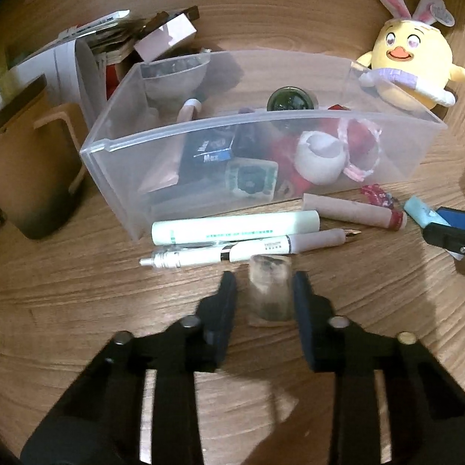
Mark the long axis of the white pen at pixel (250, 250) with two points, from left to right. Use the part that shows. (139, 263) and (360, 232)
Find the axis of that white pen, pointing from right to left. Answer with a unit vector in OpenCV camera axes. (-0.99, 0.13, -0.02)
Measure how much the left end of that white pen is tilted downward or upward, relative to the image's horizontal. Down by 8 degrees.
